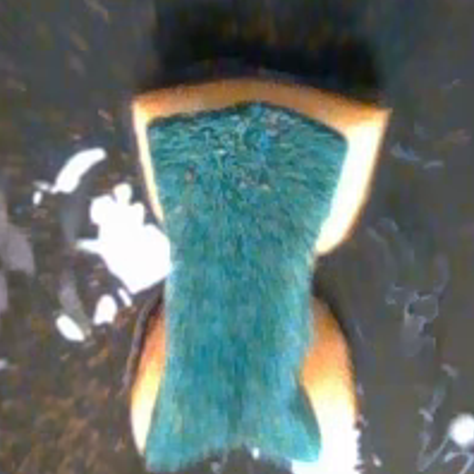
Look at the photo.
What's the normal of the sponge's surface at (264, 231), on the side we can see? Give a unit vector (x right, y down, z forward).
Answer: (-0.07, 0.31, -0.95)
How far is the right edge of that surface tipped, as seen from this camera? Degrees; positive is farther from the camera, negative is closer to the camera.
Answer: -2
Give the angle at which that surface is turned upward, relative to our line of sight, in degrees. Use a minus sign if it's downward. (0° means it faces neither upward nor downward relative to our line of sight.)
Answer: -17
